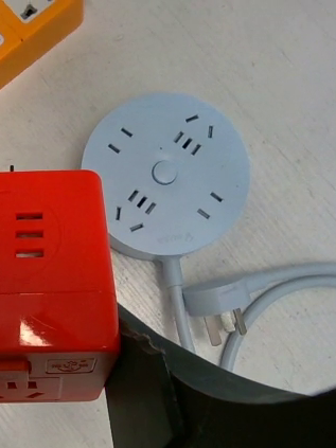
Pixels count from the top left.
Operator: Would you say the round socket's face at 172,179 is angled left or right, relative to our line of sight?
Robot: Right
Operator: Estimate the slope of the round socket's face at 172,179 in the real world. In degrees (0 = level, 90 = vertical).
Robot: 0 degrees
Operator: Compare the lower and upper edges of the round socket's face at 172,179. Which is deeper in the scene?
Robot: The upper edge
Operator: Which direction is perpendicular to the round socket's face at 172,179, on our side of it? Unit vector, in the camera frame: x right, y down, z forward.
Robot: (0.25, -0.18, -0.95)
